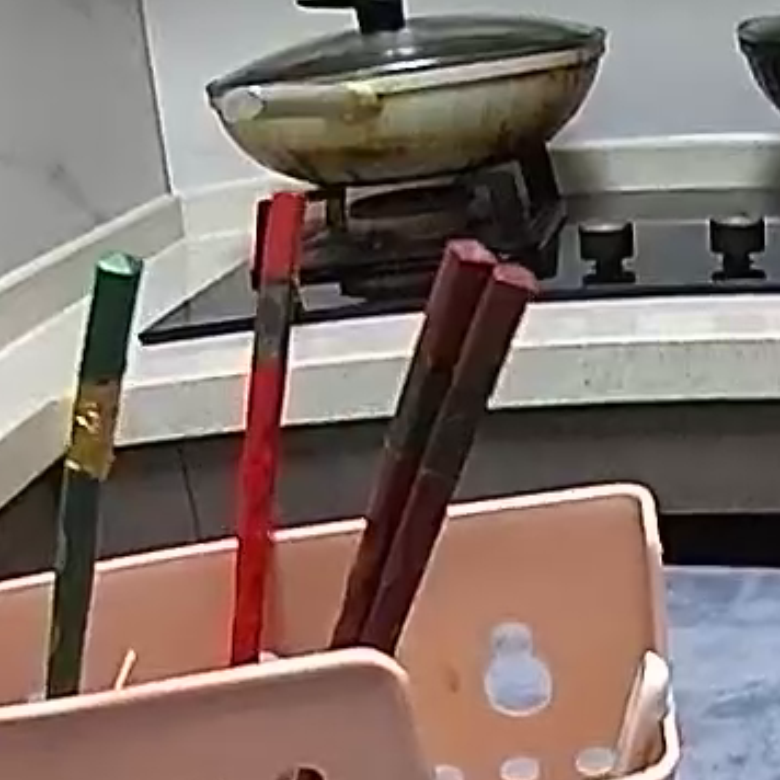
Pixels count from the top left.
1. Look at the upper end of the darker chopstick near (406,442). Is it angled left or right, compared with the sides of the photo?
right
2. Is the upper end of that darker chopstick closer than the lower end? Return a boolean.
true
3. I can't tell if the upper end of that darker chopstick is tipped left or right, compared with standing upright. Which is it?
right
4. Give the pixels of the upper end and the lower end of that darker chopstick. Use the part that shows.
(473,240) and (346,647)
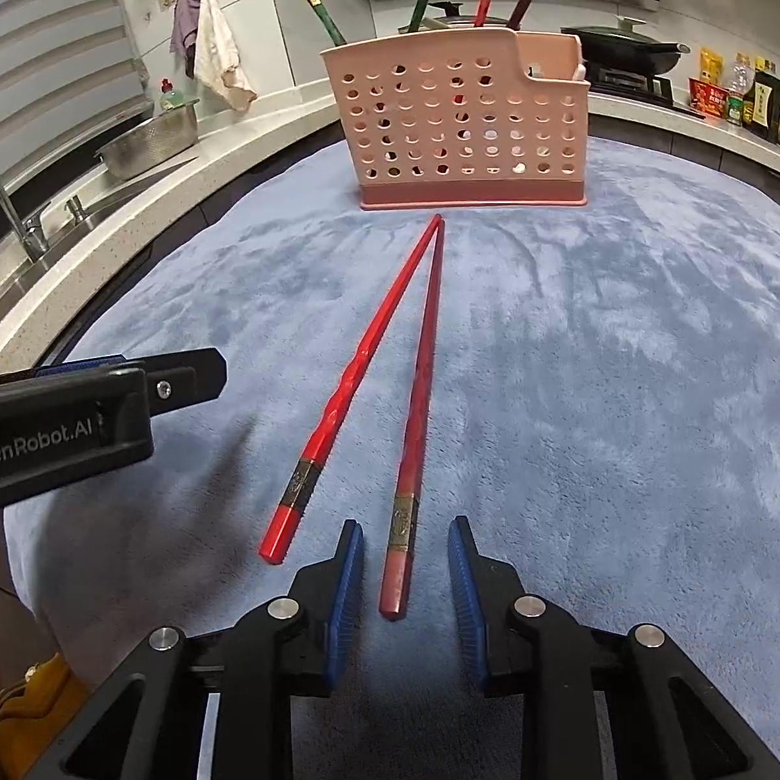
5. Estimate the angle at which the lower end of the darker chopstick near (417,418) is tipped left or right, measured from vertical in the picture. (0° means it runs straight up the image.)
left by 7°
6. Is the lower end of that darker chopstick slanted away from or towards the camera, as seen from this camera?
towards the camera
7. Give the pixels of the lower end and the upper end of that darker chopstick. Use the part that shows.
(390,620) and (443,216)
